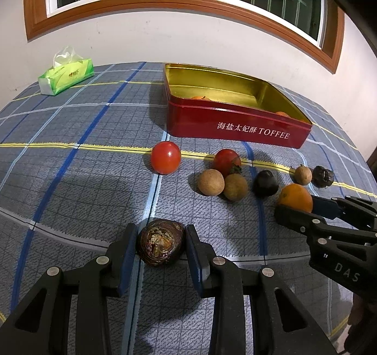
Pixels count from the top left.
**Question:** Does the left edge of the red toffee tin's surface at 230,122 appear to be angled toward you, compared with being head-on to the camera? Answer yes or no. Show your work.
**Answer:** Normal (right, down, forward): [0.13, 0.76, -0.63]
Result: Yes

